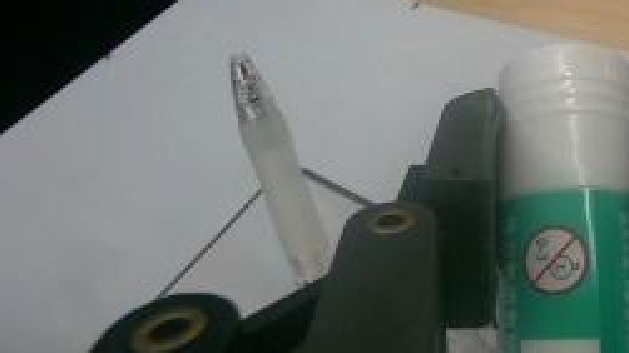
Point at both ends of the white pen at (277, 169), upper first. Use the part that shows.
(235, 55) and (318, 278)
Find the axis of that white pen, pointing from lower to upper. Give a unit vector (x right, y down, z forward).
(-0.31, -0.92, -0.25)
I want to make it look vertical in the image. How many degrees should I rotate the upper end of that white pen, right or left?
turn it 20 degrees right
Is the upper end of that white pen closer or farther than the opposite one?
closer
